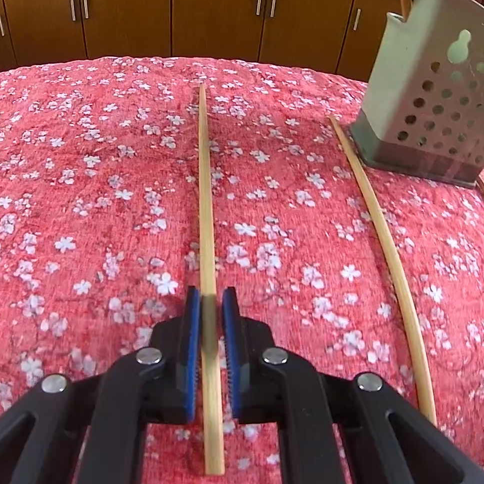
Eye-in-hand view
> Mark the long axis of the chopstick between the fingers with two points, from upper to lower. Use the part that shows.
(202, 84) and (214, 475)
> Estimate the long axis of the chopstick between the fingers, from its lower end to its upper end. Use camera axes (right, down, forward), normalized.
(-0.09, -0.82, 0.57)
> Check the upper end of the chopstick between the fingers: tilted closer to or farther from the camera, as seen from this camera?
Farther
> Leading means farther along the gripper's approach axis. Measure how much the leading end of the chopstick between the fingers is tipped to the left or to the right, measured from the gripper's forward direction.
Left by 2°
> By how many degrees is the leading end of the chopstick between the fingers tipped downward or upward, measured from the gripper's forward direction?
Up by 36°
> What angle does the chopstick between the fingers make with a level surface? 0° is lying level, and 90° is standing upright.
0°
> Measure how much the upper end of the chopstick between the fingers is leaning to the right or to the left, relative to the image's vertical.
Left by 2°
